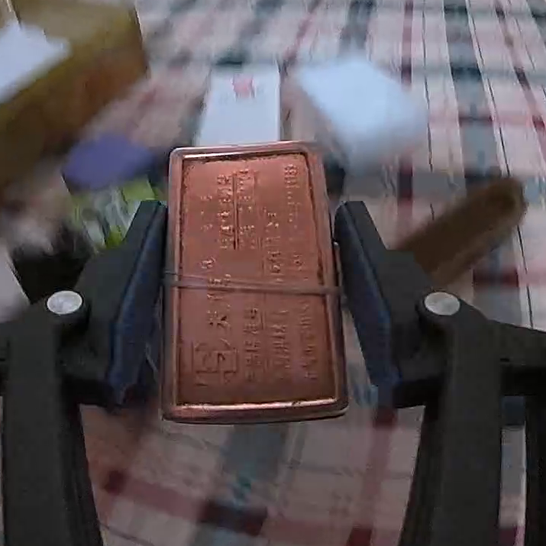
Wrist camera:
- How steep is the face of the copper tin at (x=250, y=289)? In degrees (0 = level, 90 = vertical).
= 14°
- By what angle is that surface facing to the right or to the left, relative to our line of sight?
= to the left by 3°
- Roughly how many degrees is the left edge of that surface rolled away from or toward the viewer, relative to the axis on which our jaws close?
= away from the viewer by 3°
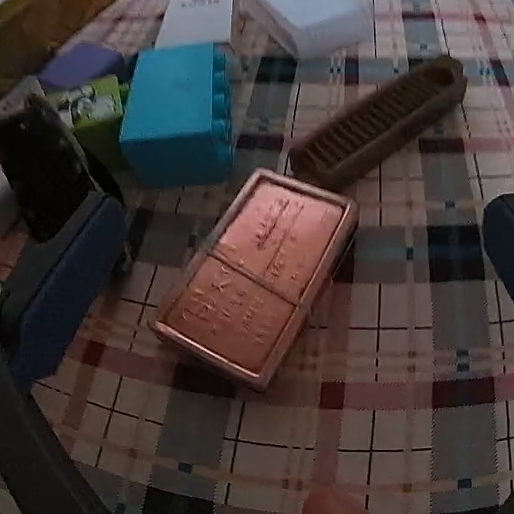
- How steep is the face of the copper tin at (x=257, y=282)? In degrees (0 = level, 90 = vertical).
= 2°
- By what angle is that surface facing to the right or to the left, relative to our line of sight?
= to the left by 7°
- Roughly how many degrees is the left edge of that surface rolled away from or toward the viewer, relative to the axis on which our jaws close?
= away from the viewer by 3°
